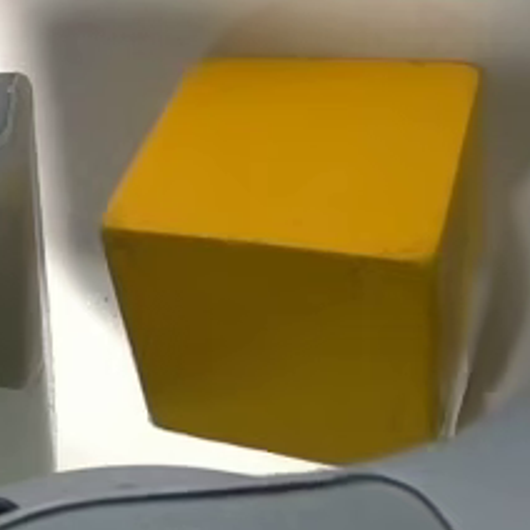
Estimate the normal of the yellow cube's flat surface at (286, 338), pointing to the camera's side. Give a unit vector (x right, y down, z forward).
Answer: [-0.23, 0.60, -0.77]
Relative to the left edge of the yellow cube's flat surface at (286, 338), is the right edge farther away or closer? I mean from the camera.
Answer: closer
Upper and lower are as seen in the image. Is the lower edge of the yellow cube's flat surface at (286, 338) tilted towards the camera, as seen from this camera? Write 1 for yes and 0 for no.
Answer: 0
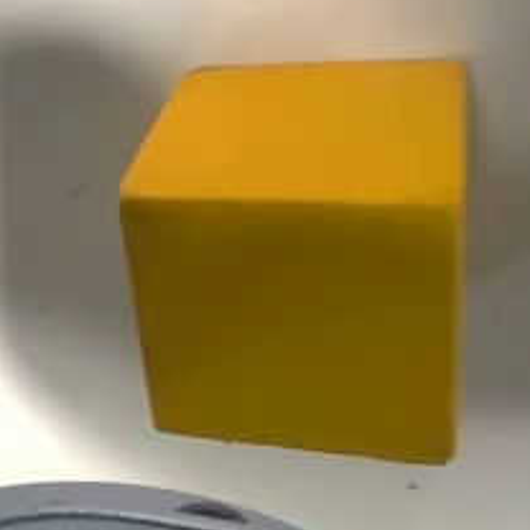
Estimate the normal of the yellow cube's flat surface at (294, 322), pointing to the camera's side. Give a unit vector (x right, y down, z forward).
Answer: [-0.15, 0.51, -0.85]
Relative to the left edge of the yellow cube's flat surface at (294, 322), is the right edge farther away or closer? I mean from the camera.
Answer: closer
